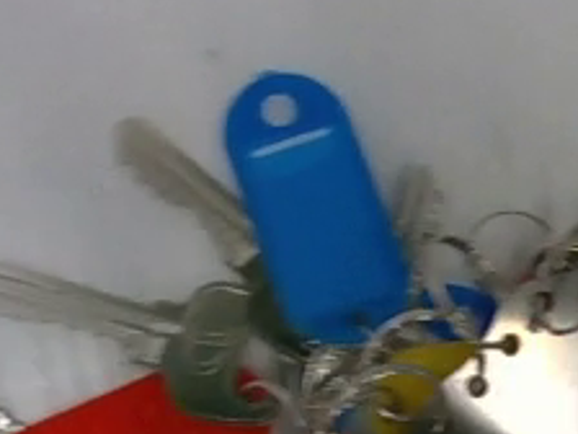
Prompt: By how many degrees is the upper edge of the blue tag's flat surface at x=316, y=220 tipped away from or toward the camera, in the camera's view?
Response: 14 deg away.

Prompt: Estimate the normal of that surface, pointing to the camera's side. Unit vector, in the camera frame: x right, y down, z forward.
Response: (-0.09, -0.24, -0.97)

